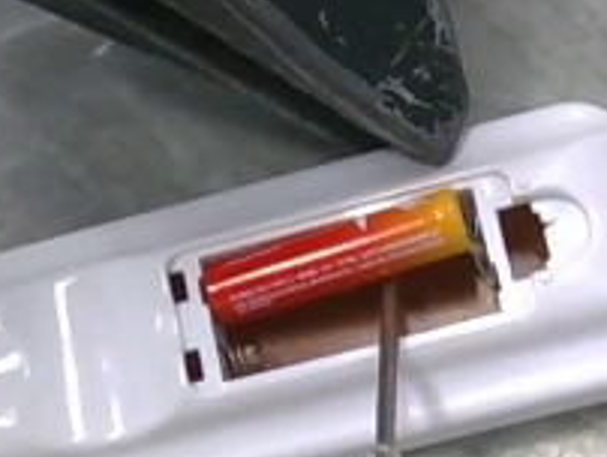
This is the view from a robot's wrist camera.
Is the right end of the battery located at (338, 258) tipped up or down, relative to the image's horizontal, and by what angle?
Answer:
17° up.
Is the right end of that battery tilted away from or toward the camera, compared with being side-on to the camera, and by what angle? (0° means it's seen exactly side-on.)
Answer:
6° toward.
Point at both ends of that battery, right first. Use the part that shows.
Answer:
(473, 217) and (203, 299)
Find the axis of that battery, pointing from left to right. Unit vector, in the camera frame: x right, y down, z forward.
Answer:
[0.95, -0.29, -0.12]
